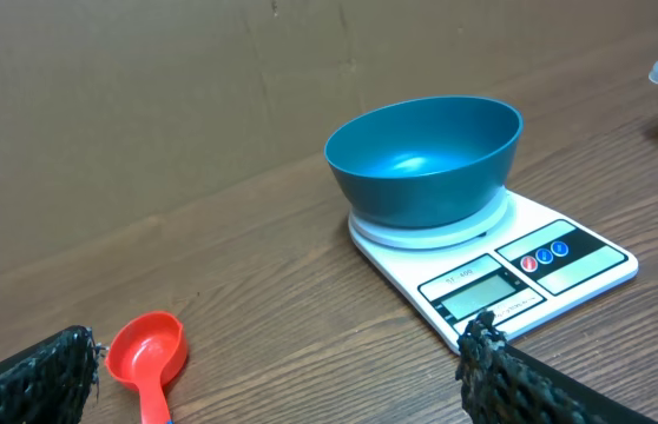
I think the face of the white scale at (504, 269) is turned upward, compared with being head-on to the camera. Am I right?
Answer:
yes
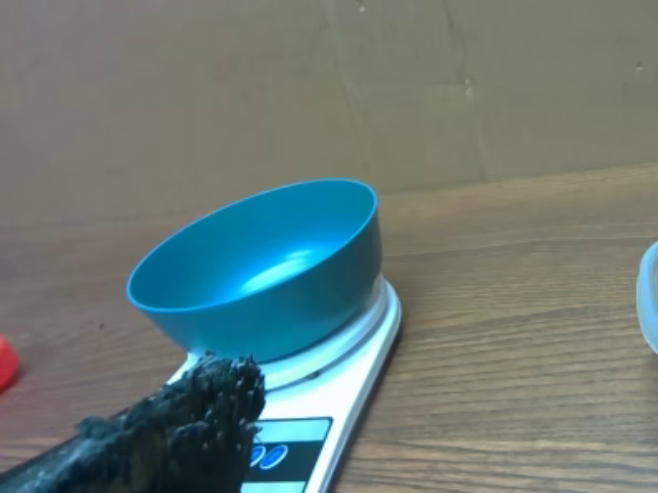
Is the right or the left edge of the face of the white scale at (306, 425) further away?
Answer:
left
